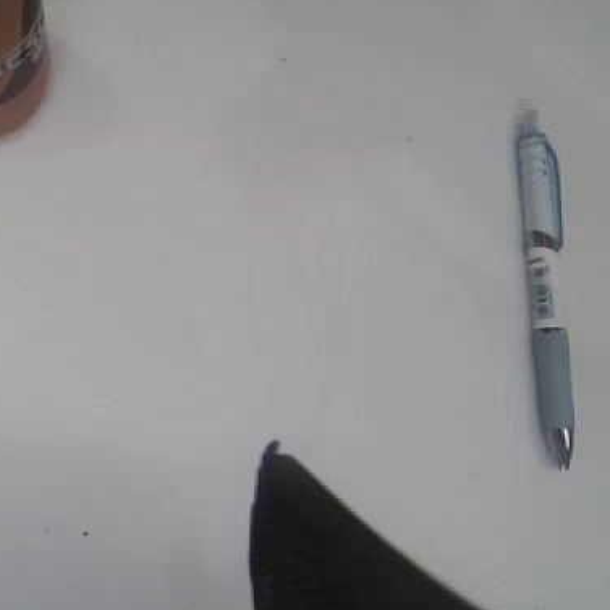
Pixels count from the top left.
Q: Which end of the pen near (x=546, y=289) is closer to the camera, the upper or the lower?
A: Lower
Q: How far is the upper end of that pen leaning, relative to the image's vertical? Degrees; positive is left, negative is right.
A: 4
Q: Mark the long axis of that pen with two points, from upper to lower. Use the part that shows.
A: (x=534, y=109) and (x=559, y=469)
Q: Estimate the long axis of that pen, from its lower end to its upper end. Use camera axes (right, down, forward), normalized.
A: [-0.01, -0.98, 0.19]
